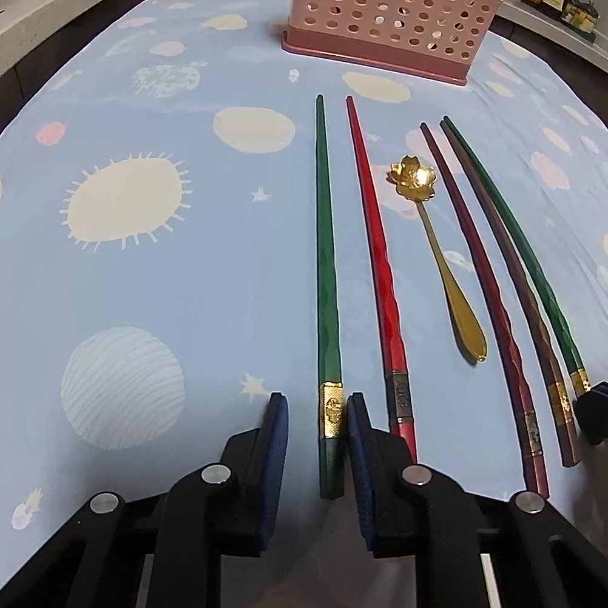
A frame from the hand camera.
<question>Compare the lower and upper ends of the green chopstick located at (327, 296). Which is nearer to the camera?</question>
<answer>Lower</answer>
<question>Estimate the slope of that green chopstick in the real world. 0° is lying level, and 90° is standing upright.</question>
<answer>0°</answer>
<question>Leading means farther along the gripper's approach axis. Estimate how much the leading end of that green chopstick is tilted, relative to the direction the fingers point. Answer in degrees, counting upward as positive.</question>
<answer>45</answer>
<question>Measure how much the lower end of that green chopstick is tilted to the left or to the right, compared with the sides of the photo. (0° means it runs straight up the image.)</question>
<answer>2° right</answer>
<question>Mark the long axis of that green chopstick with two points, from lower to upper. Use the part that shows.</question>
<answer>(332, 499) and (319, 94)</answer>
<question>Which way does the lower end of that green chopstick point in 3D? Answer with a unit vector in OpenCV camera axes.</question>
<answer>(0.00, 0.87, -0.50)</answer>
